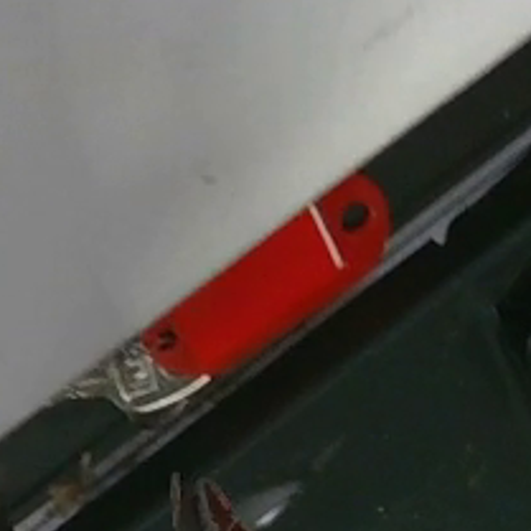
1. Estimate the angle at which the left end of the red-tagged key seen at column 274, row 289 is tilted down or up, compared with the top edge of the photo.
Down by 36 deg
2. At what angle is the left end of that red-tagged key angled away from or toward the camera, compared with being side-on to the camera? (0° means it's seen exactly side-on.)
Toward by 7 deg
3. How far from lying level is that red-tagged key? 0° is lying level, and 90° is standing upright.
1 deg
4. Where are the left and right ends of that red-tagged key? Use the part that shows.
column 161, row 369 and column 391, row 205
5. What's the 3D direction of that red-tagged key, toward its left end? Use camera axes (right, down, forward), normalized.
[-0.81, 0.58, -0.12]
